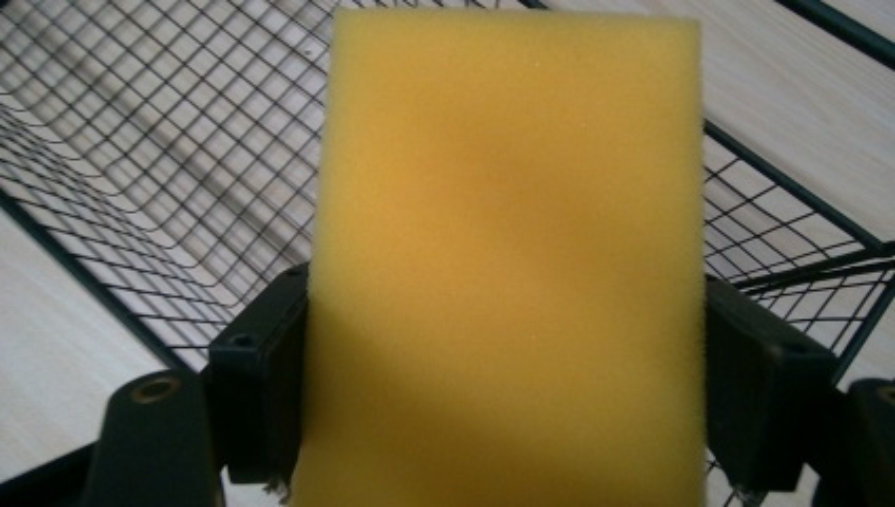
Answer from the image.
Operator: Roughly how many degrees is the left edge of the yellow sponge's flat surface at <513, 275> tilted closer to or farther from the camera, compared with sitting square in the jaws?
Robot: Farther by 2 deg.
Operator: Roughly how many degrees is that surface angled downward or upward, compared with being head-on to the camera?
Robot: 0 deg.
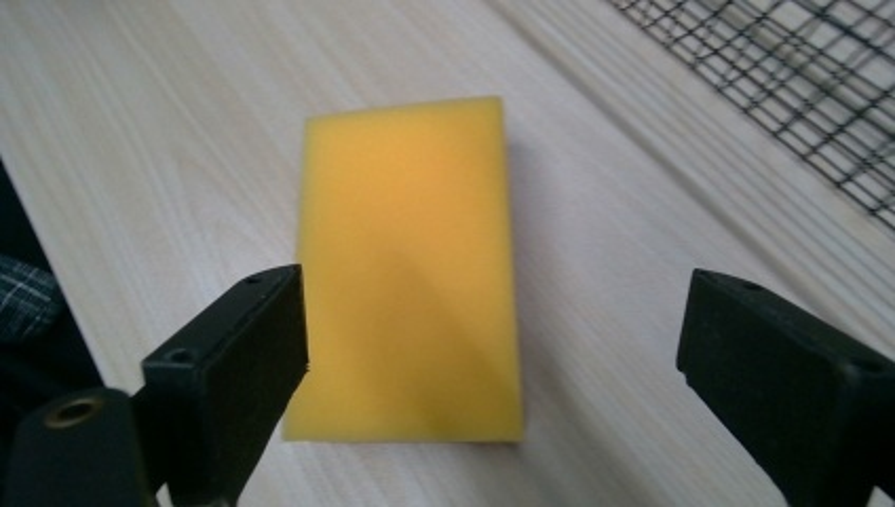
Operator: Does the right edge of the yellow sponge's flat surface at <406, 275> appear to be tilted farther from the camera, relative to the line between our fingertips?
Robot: No.
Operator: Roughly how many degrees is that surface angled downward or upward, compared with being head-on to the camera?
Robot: Up by 12 deg.
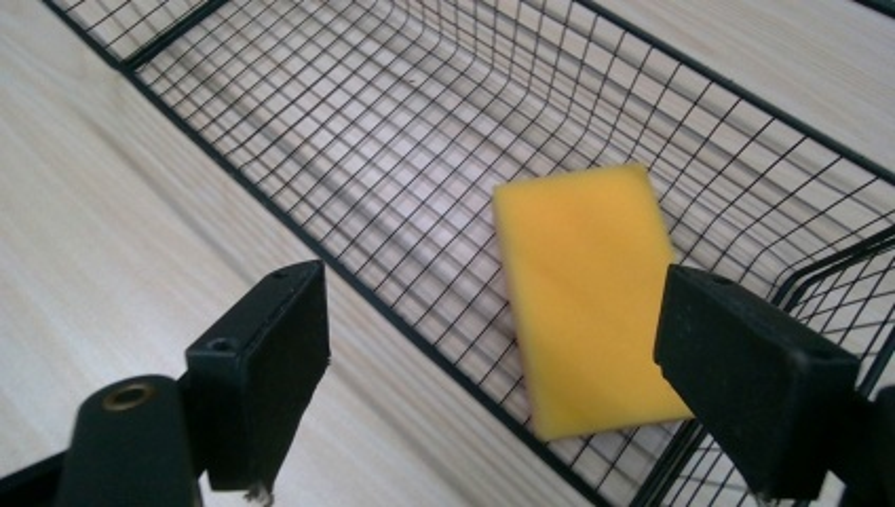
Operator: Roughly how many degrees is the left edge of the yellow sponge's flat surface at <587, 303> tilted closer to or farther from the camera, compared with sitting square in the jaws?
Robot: Farther by 4 deg.
